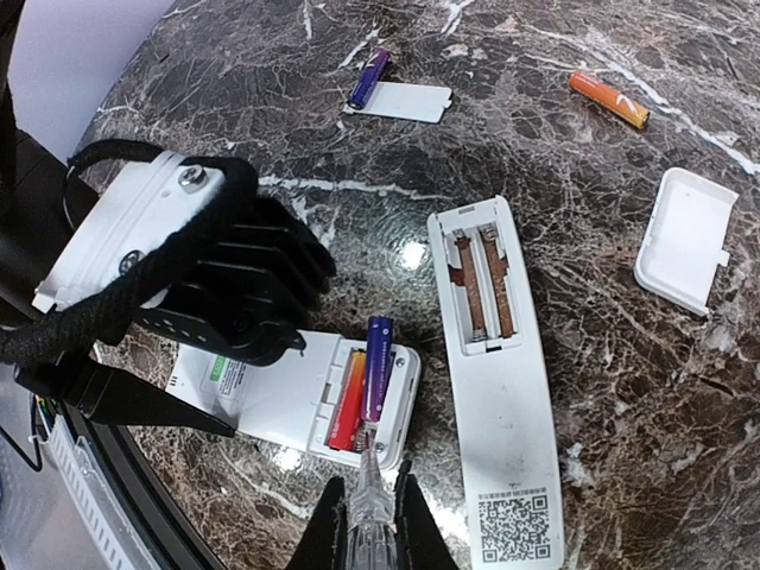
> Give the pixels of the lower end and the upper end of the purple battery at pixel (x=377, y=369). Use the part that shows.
(x=371, y=422) and (x=383, y=316)
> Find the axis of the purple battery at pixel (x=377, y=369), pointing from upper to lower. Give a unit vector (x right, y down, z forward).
(-0.11, 0.96, -0.24)
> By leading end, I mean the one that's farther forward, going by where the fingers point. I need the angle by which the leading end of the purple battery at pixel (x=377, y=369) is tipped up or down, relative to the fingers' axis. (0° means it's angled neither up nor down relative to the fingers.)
up by 50°
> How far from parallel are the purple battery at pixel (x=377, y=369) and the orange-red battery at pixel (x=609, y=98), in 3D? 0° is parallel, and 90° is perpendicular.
48°
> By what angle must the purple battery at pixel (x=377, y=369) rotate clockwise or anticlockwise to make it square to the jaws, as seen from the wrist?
turn it anticlockwise by 9°
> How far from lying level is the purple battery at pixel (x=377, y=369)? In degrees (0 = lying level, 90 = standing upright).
2°
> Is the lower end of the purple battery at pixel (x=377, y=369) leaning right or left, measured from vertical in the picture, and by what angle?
left by 7°
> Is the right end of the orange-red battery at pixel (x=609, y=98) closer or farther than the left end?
closer
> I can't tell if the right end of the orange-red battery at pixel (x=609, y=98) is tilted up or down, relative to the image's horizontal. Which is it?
down
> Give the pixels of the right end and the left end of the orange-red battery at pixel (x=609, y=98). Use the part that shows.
(x=646, y=120) and (x=571, y=76)
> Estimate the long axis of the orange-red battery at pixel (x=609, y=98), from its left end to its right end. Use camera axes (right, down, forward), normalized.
(0.61, 0.64, -0.47)
